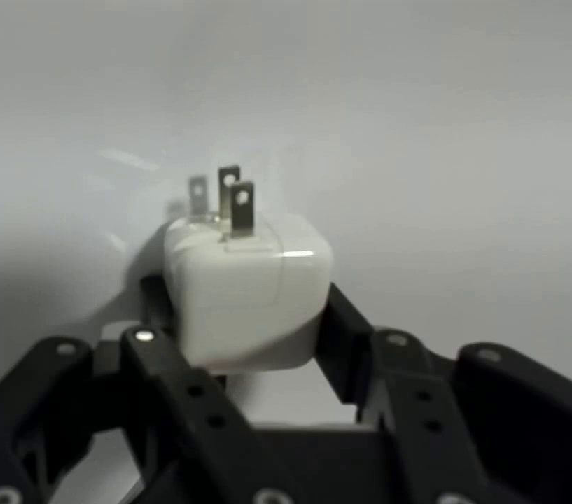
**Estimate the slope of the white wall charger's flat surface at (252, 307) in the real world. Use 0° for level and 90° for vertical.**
14 deg

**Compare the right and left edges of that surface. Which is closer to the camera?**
the left edge

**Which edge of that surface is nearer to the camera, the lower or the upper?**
the upper edge

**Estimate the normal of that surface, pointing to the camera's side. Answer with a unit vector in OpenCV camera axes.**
x=0.32, y=0.40, z=-0.86

